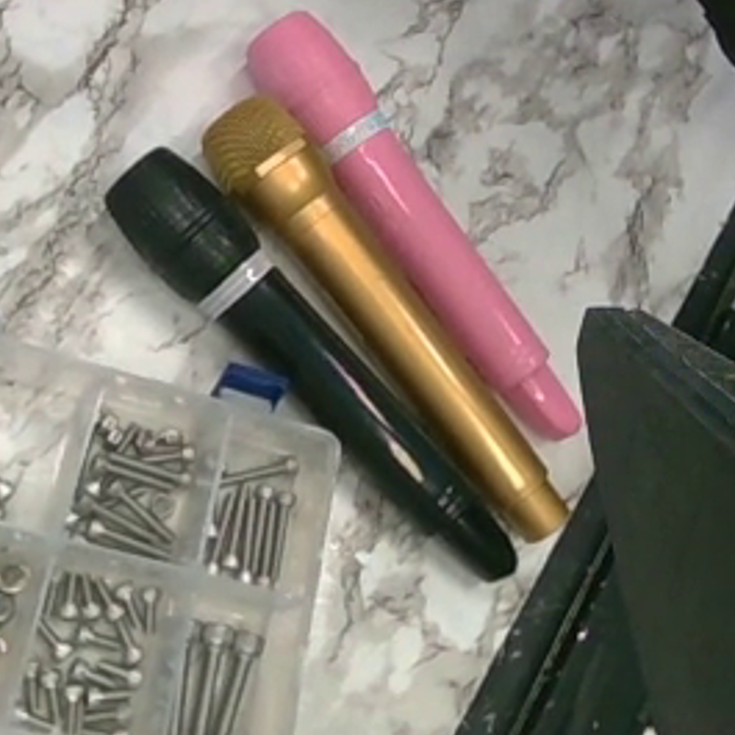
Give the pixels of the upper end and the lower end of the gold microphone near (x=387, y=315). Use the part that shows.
(x=228, y=110) and (x=555, y=530)
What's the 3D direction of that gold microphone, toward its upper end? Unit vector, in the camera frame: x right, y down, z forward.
x=-0.61, y=-0.78, z=-0.15
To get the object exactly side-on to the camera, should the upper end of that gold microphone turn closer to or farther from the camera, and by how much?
Turn it 8° farther from the camera
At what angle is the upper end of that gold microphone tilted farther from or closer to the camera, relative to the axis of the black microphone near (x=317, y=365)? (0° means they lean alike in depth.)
3° farther
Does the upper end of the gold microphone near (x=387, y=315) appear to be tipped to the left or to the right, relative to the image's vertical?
Left
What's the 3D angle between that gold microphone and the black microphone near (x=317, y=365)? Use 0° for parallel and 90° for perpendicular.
6°
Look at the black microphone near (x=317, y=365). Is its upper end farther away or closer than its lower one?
Closer
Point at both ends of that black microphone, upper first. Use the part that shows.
(x=130, y=168) and (x=513, y=570)
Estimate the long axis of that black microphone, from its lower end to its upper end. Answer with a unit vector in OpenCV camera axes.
x=-0.68, y=-0.71, z=-0.21
